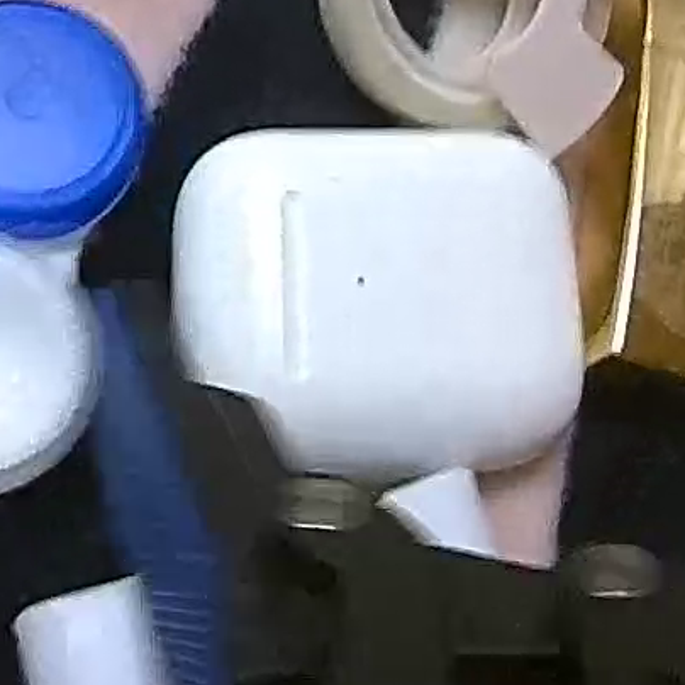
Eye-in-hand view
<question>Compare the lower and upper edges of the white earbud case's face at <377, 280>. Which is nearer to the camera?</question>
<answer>lower</answer>
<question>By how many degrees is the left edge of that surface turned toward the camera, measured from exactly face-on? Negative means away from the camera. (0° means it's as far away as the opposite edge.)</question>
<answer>18</answer>
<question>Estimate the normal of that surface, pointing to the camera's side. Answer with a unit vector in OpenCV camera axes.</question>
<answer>x=0.28, y=-0.27, z=-0.92</answer>
